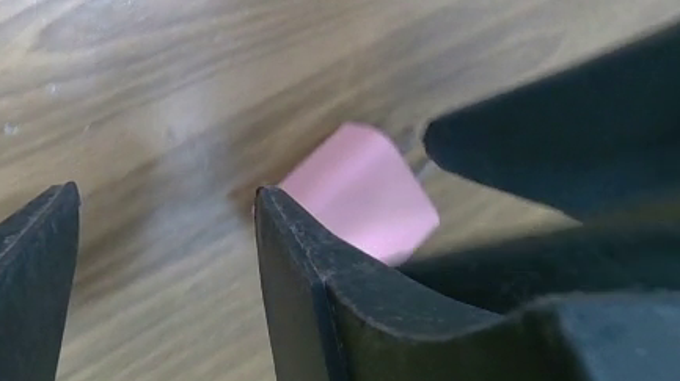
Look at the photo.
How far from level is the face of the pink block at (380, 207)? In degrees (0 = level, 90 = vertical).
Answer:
9 degrees
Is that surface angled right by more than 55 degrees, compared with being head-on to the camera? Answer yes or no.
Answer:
no
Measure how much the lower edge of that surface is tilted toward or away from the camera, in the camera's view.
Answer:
away from the camera by 7 degrees
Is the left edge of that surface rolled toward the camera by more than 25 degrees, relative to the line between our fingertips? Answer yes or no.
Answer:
no
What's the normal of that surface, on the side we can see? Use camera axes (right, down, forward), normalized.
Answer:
x=0.48, y=0.08, z=-0.88
